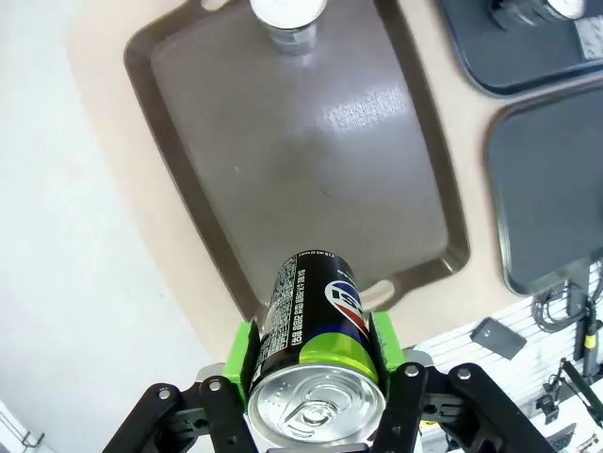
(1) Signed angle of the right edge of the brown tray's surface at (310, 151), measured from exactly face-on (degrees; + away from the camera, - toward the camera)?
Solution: -1
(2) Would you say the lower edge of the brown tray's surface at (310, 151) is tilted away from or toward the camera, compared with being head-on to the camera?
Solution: Away.
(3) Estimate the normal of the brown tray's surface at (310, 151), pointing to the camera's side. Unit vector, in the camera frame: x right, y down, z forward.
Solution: [-0.04, 0.35, -0.93]
